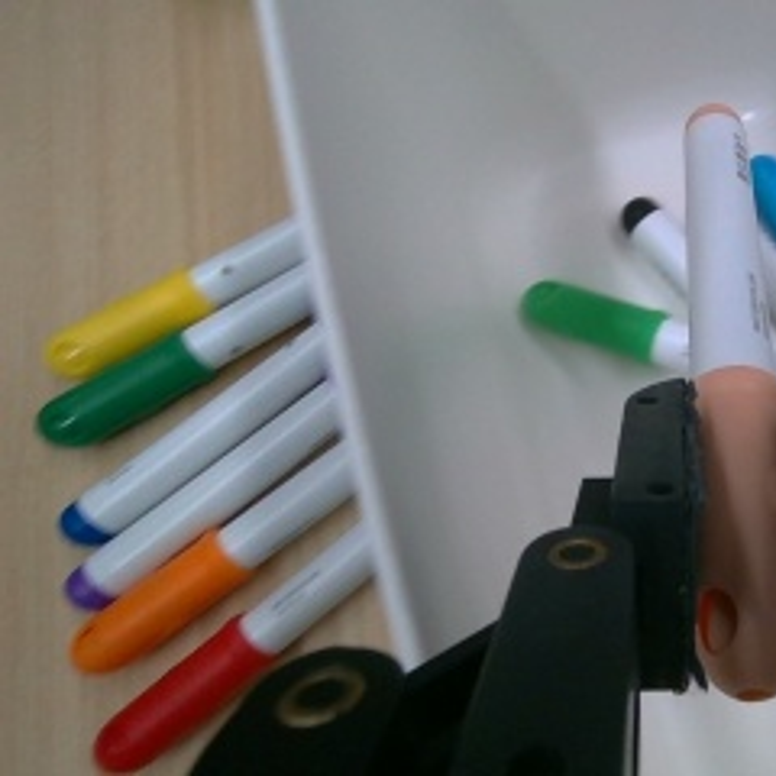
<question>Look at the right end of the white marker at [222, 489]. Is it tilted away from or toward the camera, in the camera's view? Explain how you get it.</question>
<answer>Ends: right [344, 400]; left [71, 599]
Axis, left to right (right, down, forward): x=0.78, y=-0.62, z=-0.11
Result: Toward.</answer>
